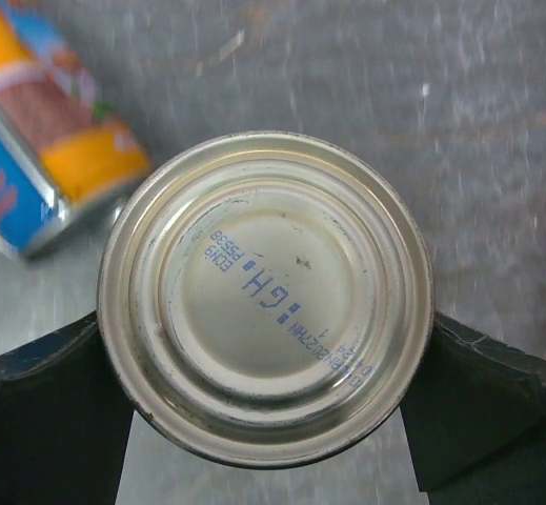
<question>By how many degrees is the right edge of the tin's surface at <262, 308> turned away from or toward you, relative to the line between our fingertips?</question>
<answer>away by 2°</answer>
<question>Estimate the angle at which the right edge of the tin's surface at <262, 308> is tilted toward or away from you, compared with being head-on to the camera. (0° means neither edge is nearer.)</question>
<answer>away by 1°</answer>
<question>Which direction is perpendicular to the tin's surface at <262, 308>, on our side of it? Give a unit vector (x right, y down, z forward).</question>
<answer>[0.04, -0.16, -0.99]</answer>
